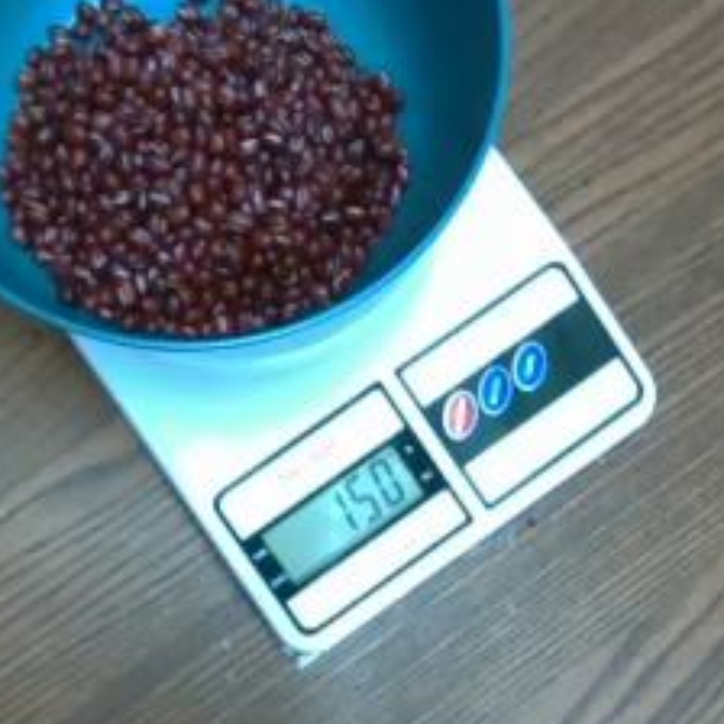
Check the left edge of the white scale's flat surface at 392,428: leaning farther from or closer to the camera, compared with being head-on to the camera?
Closer
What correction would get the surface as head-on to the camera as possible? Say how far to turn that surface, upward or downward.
Turn it 5° down
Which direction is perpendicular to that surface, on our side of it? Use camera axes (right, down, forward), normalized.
x=0.17, y=-0.14, z=-0.98
